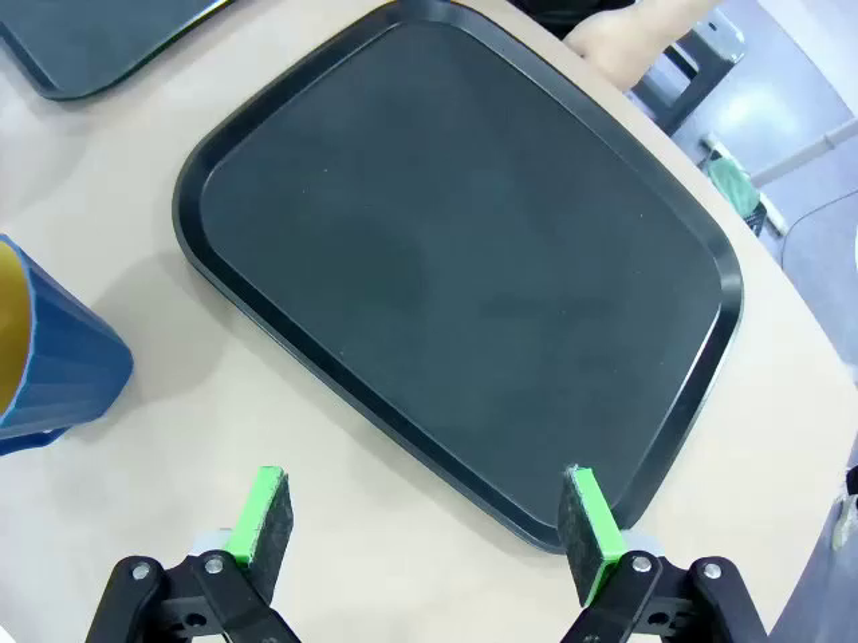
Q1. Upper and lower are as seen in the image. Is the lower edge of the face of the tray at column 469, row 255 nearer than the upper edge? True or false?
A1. true

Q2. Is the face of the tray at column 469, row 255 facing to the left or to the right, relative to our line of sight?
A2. to the right

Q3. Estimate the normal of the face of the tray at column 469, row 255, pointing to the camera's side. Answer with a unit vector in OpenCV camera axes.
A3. x=0.21, y=-0.18, z=-0.96

